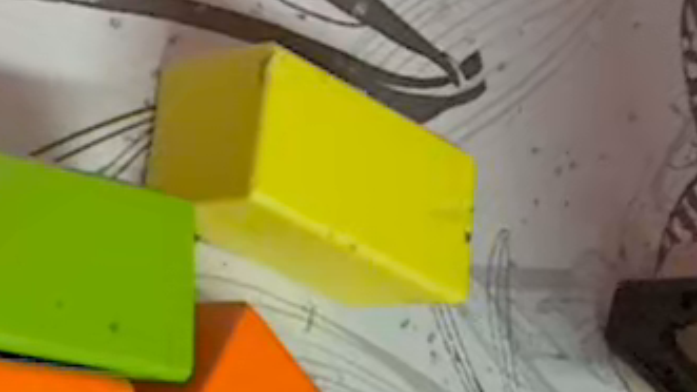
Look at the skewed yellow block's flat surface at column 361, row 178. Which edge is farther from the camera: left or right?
the right edge
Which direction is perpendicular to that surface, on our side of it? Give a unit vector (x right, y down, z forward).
[0.75, -0.08, -0.66]
